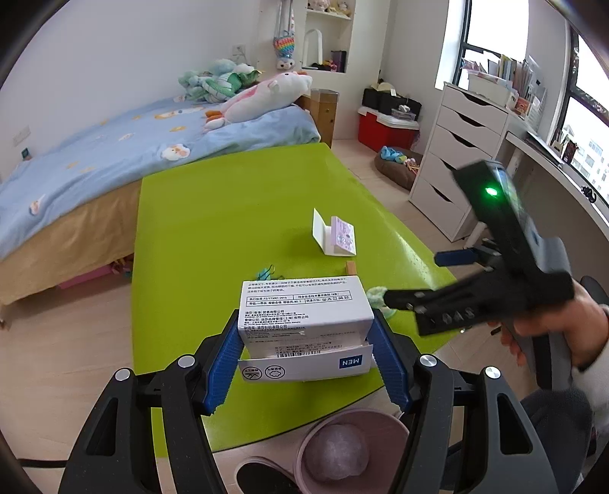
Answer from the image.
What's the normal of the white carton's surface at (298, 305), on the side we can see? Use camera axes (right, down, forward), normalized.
(0.02, -0.79, -0.61)

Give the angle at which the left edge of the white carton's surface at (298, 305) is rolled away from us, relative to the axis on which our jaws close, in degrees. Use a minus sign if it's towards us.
-1

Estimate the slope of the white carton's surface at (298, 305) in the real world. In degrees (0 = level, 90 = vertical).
9°.

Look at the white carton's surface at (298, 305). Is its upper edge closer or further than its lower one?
Further.

